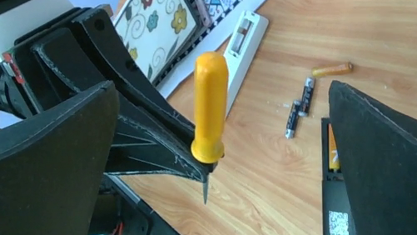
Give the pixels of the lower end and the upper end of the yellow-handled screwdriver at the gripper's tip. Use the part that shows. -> (207, 163) and (212, 52)
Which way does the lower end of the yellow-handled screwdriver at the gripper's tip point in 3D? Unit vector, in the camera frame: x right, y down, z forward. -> [-0.02, 0.70, 0.71]
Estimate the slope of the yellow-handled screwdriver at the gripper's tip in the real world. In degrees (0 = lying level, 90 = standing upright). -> 33°
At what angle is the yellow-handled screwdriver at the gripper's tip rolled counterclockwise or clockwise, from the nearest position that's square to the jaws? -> clockwise by 4°
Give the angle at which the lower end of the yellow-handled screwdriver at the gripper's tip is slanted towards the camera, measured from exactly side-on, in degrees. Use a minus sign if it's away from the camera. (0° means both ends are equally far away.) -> -45
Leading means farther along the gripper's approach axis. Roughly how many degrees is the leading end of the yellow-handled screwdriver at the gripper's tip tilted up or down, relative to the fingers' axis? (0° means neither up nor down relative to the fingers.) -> up by 74°
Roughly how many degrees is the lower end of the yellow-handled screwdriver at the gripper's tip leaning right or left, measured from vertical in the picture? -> left by 2°
